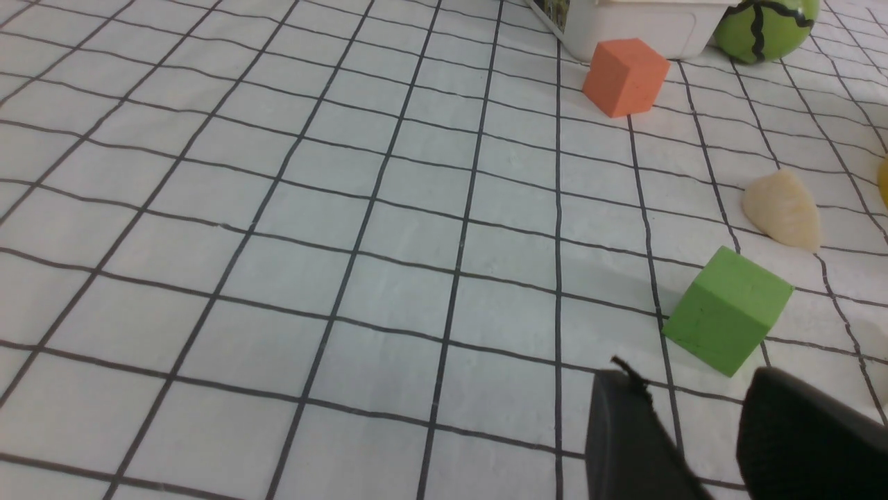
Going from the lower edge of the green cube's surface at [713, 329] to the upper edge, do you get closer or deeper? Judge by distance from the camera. Closer
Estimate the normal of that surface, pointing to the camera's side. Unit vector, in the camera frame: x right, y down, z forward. [-0.64, 0.45, -0.62]
